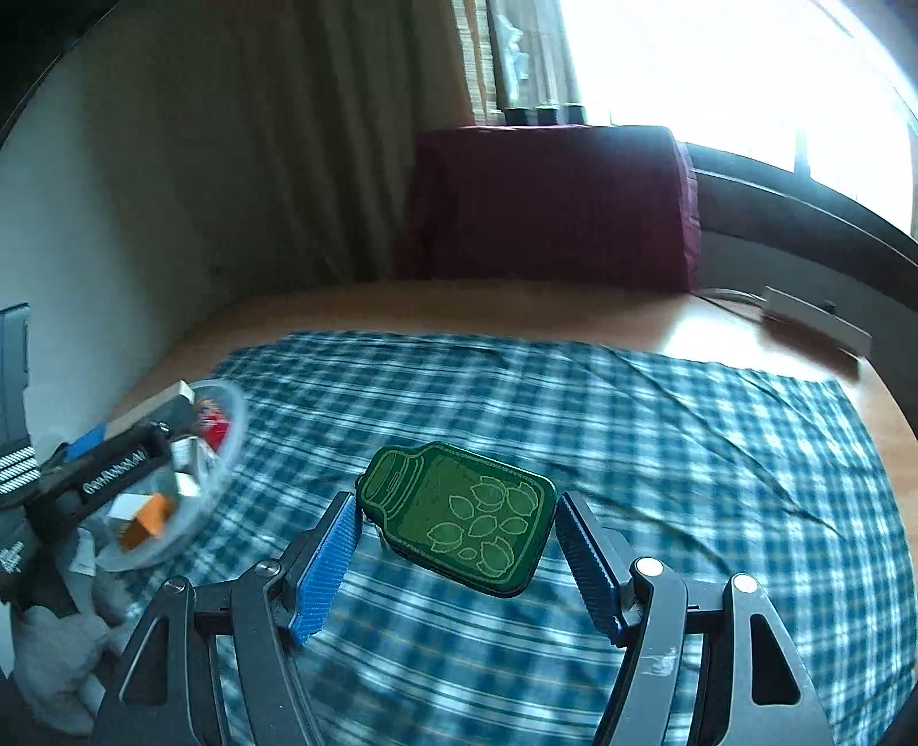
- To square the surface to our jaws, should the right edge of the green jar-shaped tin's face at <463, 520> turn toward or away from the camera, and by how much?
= Turn it 7 degrees away from the camera
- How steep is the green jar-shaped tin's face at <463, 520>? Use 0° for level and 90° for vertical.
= 13 degrees
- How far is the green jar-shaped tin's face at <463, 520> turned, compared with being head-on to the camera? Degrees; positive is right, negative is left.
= -6
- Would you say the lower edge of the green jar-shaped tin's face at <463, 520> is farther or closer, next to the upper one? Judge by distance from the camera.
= Closer
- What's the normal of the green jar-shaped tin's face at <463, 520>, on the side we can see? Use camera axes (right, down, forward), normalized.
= x=-0.12, y=-0.66, z=-0.74
